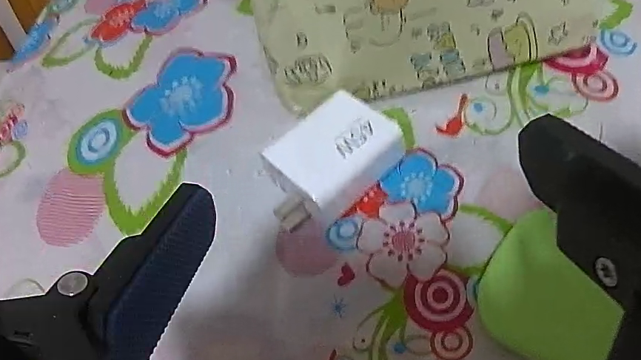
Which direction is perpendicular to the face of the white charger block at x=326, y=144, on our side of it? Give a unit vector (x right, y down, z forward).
[-0.19, -0.55, -0.81]
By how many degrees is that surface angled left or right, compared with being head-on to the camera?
Left by 13°.
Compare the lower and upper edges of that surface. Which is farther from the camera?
Upper.
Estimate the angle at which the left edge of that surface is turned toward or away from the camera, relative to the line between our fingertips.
Away by 4°.
